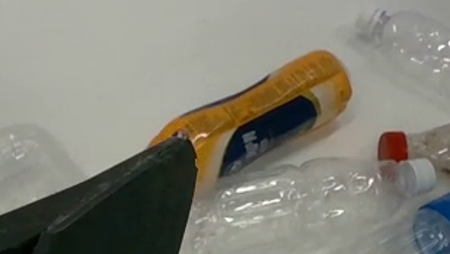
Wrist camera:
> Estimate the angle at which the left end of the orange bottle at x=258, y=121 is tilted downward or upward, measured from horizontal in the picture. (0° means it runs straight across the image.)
28 deg down
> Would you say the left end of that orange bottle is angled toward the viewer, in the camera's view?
Yep
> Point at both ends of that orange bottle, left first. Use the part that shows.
x=162, y=171 and x=348, y=74
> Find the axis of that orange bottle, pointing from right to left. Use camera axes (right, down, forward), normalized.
[-0.81, 0.42, -0.41]
